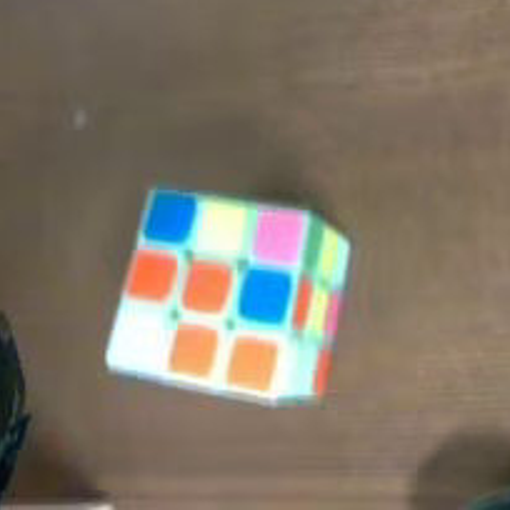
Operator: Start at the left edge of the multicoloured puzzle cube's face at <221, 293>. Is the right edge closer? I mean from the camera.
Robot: Yep.
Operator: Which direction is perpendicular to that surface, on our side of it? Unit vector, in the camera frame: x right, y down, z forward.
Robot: (-0.32, -0.14, -0.94)
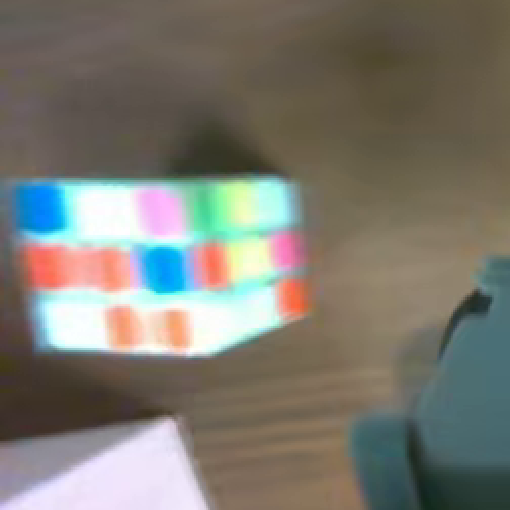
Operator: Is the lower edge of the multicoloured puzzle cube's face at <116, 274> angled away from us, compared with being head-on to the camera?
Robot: Yep.
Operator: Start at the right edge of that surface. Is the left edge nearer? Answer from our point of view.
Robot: Nope.
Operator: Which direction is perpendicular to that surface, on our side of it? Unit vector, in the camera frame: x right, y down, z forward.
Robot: (-0.58, 0.18, -0.80)
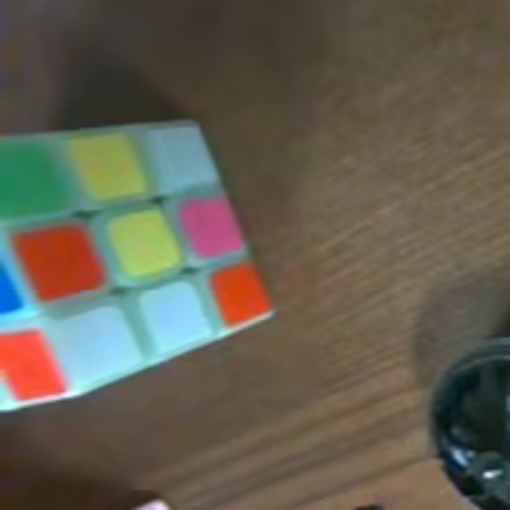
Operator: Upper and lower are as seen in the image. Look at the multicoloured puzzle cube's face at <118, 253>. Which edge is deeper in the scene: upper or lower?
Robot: Upper.
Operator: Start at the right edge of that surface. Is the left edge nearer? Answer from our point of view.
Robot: Yep.
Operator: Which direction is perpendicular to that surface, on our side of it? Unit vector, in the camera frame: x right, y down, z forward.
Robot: (0.67, -0.20, -0.72)
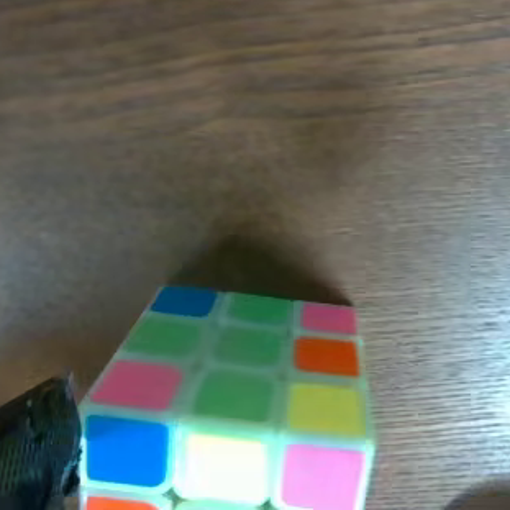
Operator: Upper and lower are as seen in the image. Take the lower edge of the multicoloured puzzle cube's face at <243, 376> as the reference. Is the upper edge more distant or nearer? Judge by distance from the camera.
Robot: More distant.
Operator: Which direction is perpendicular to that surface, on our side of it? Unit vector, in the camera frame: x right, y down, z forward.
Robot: (0.08, -0.93, -0.37)
